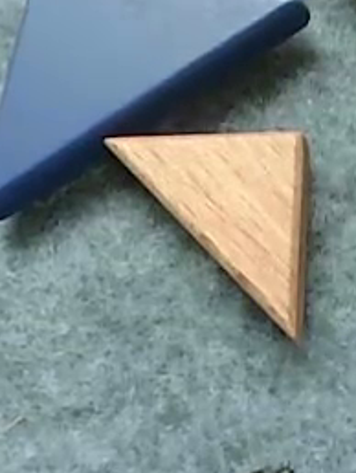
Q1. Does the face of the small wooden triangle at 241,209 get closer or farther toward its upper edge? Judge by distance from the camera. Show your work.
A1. Normal (right, down, forward): [-0.30, -0.27, -0.91]
Result: farther

